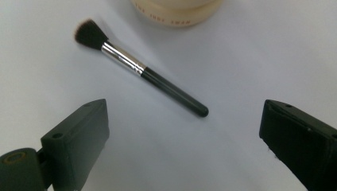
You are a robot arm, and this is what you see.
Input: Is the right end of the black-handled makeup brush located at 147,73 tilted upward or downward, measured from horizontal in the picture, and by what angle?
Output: down by 34 degrees
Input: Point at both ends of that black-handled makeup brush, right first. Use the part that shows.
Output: 207,114 and 78,28
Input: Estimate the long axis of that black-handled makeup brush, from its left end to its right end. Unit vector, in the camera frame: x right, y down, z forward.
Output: (0.83, 0.55, -0.02)
